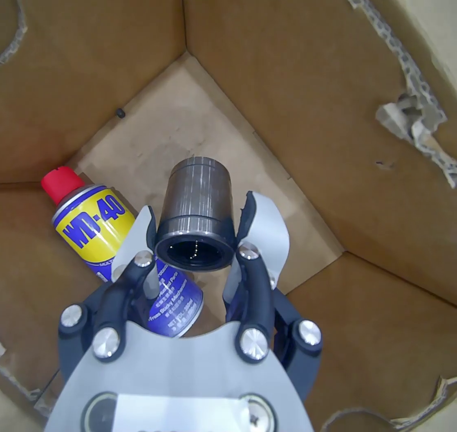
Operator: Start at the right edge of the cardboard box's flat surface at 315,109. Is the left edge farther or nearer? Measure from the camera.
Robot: Farther
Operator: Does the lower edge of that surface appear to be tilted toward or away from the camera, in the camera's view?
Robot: Away
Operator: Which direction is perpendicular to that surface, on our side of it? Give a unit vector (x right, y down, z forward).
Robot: x=-0.76, y=0.64, z=-0.03
